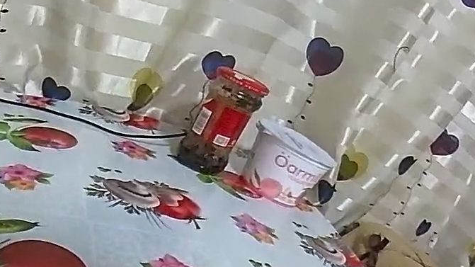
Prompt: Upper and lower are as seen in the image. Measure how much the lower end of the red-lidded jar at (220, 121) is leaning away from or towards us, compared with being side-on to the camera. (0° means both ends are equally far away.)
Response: away by 14°

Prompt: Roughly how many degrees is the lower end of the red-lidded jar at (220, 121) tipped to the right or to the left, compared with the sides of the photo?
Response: left by 28°

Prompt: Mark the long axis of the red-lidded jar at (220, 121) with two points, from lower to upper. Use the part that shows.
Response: (195, 170) and (246, 74)

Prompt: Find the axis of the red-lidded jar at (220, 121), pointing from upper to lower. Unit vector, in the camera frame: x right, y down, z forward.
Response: (-0.45, 0.86, 0.25)

